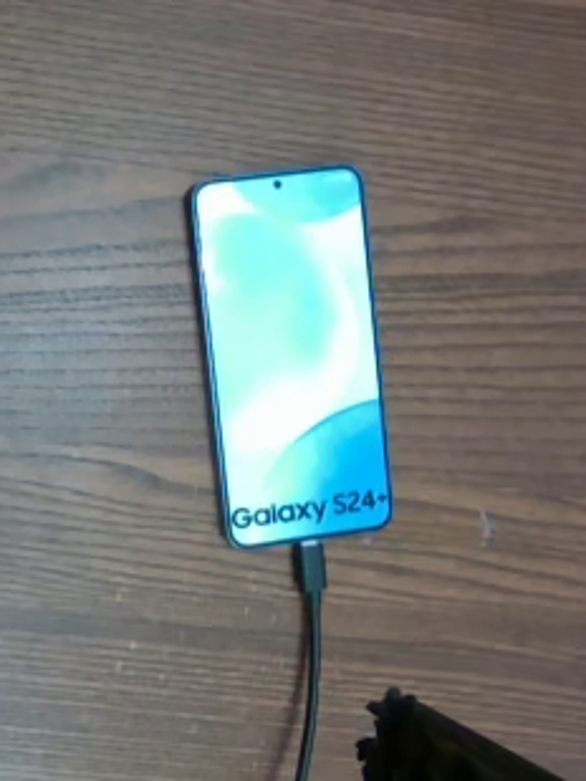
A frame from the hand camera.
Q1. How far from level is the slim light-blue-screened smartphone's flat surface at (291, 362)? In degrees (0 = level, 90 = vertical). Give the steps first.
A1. Normal (right, down, forward): (0.46, 0.00, -0.89)
Up: (0.47, -0.01, -0.88)
Result: 1 degree

